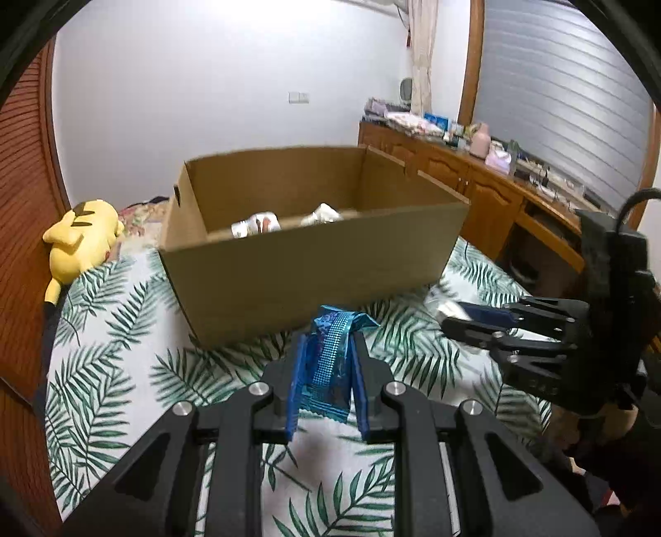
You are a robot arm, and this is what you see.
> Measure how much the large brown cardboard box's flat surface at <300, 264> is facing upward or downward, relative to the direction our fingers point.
Down by 30°.
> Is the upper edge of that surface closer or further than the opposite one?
Closer.
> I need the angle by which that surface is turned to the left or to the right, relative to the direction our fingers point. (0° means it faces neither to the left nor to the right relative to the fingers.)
Right by 28°.
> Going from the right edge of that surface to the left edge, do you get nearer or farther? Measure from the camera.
Nearer.
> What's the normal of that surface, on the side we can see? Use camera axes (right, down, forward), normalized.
[0.42, 0.64, -0.65]
